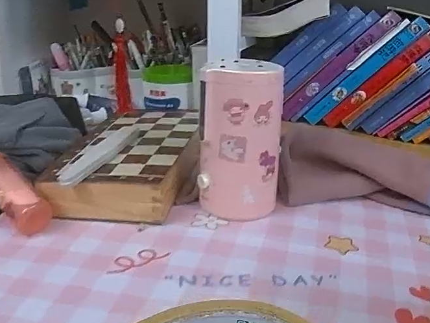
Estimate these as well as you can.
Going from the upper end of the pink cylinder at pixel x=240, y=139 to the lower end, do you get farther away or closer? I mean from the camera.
farther away

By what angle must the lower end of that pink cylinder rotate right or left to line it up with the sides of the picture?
turn it right by 2°

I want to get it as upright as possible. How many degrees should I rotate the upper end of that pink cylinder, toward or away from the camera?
turn it toward the camera by 2°

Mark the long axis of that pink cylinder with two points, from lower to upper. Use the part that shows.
x=237, y=220 and x=243, y=59

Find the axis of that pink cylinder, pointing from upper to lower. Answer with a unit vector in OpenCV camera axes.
x=-0.01, y=0.94, z=0.34

